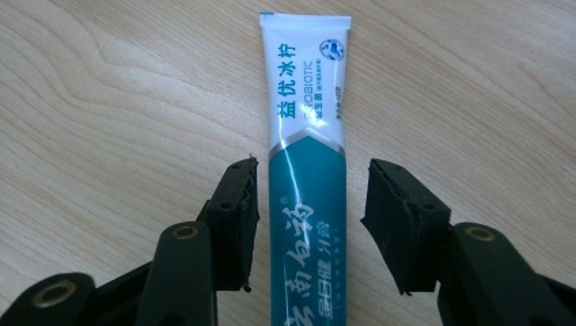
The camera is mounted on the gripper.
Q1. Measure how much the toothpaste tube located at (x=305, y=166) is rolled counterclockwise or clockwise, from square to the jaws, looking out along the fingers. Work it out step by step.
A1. Ends: upper (x=297, y=11); lower (x=312, y=325)
Axis, lower to upper (right, down, forward): (-0.03, -0.97, 0.24)
Fingers: (-0.01, -0.31, 0.95)
Result: 2 deg counterclockwise.

